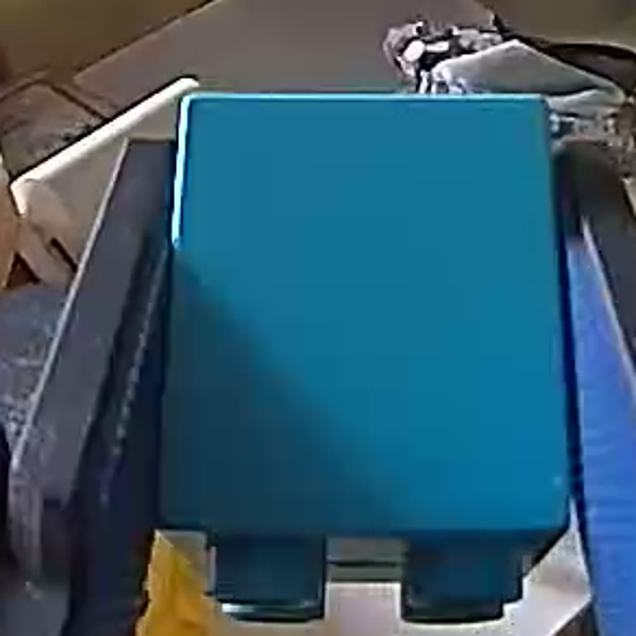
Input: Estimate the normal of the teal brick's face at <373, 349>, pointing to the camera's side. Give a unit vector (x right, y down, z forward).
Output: (-0.09, -0.24, -0.97)
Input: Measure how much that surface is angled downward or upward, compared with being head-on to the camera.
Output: 13 degrees upward.
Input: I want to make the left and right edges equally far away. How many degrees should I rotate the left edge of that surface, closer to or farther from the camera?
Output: Turn it 3 degrees closer to the camera.
